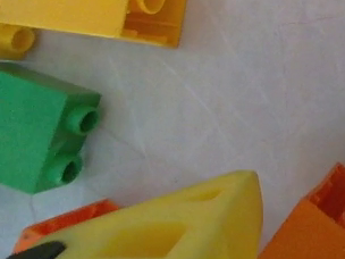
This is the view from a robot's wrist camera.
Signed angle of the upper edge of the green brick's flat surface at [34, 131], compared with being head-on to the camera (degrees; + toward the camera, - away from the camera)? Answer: 4
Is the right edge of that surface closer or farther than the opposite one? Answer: closer
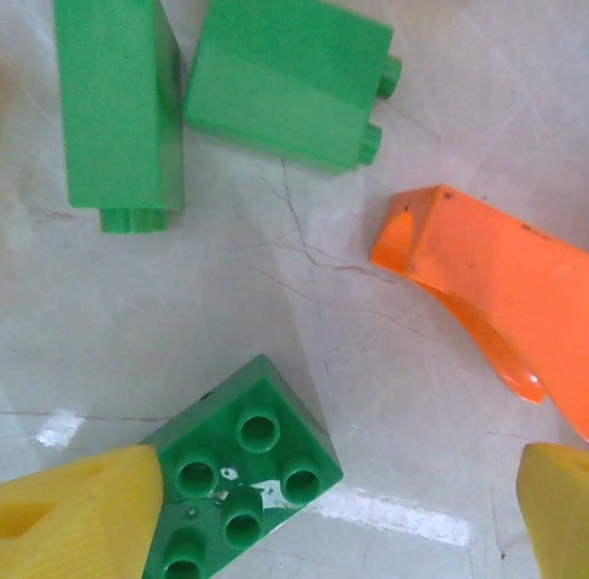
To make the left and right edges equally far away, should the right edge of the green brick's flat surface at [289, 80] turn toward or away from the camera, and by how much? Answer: turn it 5° toward the camera
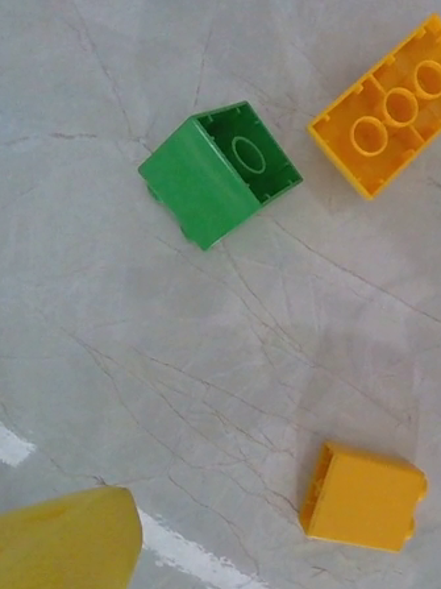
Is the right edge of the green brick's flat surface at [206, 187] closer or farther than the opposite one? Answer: closer
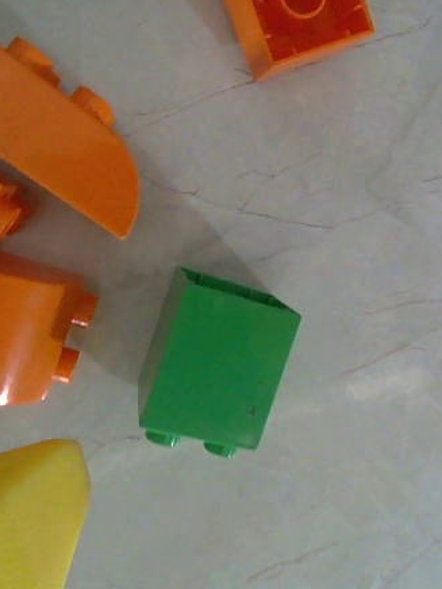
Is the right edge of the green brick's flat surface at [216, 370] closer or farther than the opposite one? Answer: farther
